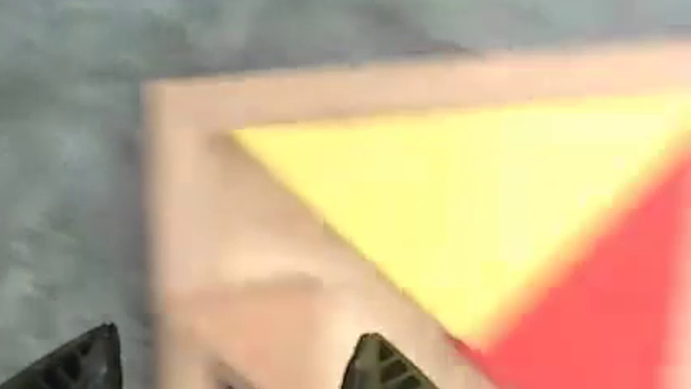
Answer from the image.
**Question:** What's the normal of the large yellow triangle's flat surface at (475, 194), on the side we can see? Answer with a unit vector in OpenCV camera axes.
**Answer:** [0.32, 0.21, -0.92]

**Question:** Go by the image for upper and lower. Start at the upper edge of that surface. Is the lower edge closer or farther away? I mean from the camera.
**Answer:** farther away

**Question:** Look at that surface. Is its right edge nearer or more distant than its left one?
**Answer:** more distant

